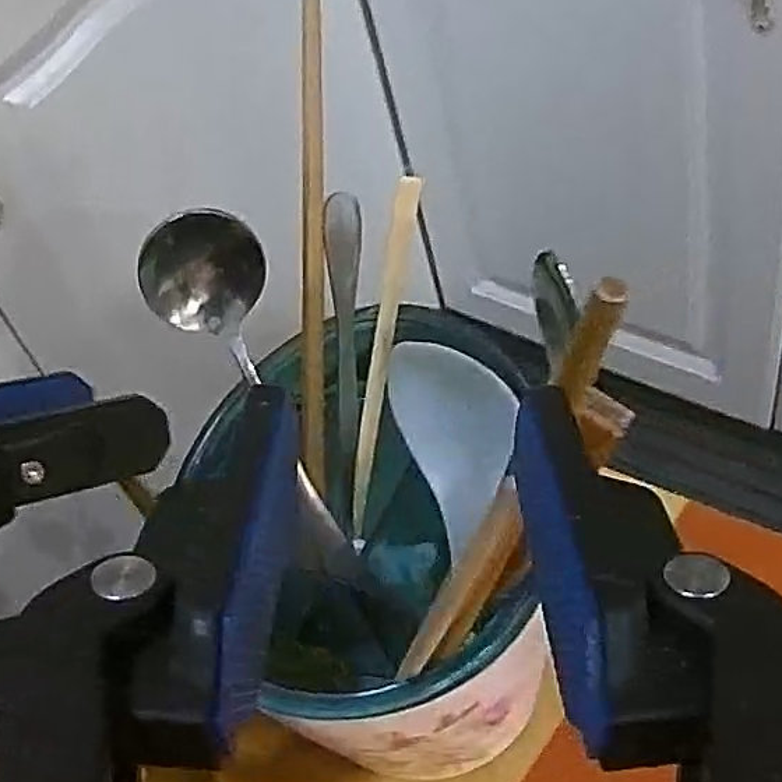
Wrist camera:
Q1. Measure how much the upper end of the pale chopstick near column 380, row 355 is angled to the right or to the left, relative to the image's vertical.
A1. 9 deg right

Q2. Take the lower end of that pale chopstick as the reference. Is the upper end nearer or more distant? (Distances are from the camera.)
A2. nearer

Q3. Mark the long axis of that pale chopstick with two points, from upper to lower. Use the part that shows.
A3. column 409, row 175 and column 351, row 534

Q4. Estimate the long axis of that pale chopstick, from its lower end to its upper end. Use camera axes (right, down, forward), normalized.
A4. [0.15, -0.88, -0.46]

